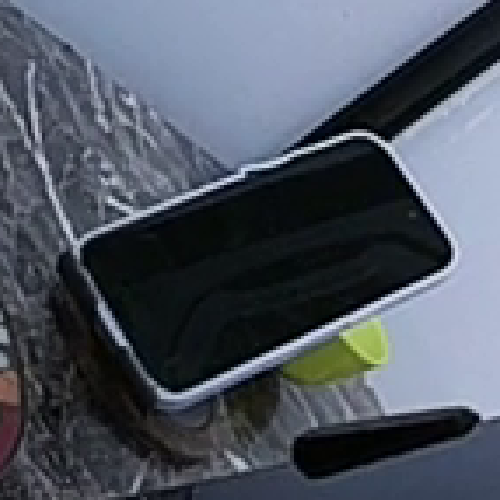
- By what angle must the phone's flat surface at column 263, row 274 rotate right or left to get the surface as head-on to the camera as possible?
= Turn it left by 17 deg
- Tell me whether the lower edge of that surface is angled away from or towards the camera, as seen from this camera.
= Towards the camera
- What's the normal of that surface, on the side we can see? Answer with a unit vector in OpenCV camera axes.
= [0.26, -0.48, -0.84]
